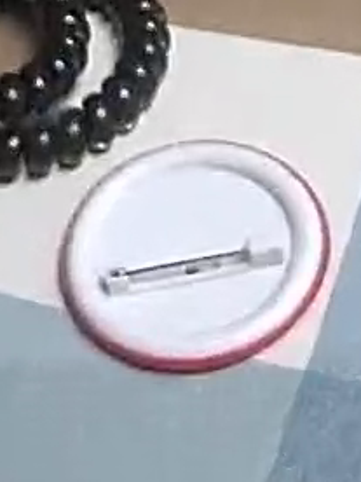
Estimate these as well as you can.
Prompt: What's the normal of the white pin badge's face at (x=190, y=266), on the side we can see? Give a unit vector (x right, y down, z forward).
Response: (-0.12, -0.54, -0.83)

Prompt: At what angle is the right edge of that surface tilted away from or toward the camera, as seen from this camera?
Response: 7° toward

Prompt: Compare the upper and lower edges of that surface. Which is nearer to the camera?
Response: lower

